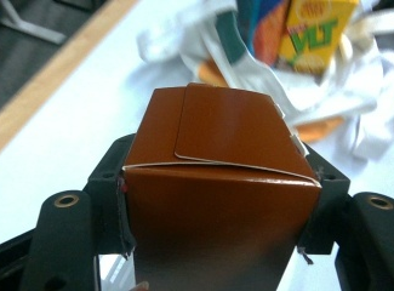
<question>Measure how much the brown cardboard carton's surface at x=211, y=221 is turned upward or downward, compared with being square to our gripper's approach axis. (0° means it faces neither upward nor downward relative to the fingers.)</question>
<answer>Down by 12 degrees</answer>
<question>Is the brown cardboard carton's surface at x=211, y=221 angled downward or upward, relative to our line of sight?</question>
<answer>Down</answer>
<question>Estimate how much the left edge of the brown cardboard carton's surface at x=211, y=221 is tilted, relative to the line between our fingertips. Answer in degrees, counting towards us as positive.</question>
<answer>-3</answer>
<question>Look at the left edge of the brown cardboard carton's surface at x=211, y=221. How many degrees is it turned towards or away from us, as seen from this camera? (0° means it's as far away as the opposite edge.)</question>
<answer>Towards by 3 degrees</answer>
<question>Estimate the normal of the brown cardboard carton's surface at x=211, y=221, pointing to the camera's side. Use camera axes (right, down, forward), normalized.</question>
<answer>[0.00, 0.49, -0.87]</answer>
